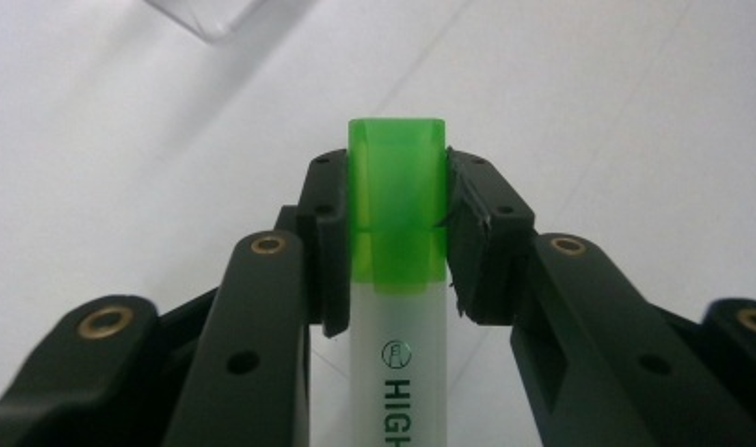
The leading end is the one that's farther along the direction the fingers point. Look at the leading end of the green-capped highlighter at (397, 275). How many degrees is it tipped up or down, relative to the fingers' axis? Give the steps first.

Ends: upper (395, 118); lower (400, 446)
Axis, lower to upper (right, down, forward): [-0.02, -1.00, 0.00]
Fingers: [-0.02, -0.30, 0.95]
Result: up by 73 deg

